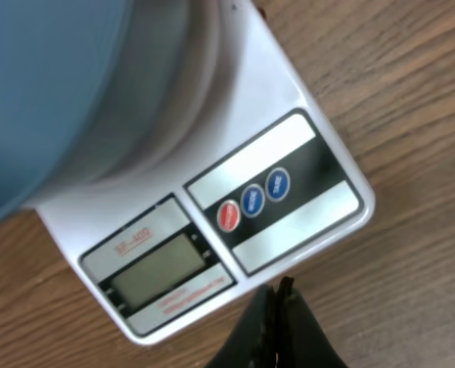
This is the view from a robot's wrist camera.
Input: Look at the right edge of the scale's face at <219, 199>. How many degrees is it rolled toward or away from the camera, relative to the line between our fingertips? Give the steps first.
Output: Normal (right, down, forward): [-0.27, 0.18, -0.95]
Line between the fingertips: [0.99, 0.01, -0.16]
Result: 6° toward the camera
